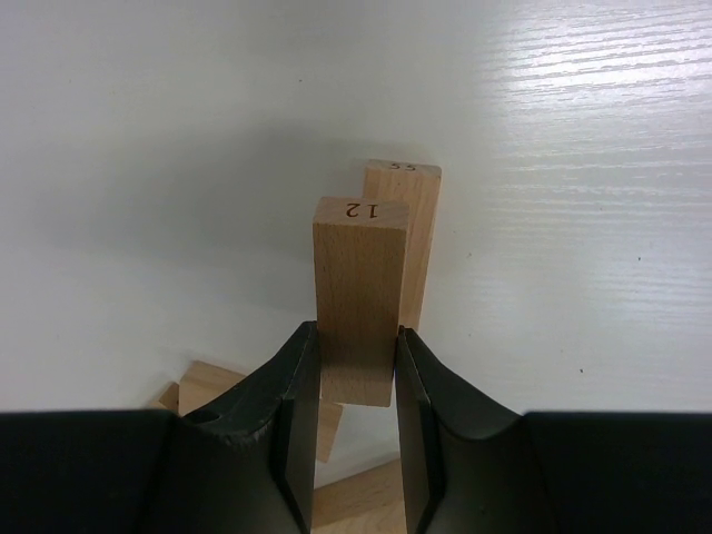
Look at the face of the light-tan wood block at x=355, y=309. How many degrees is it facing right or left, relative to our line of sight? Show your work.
Normal (right, down, forward): x=-0.07, y=0.58, z=-0.81
Result: 5° left
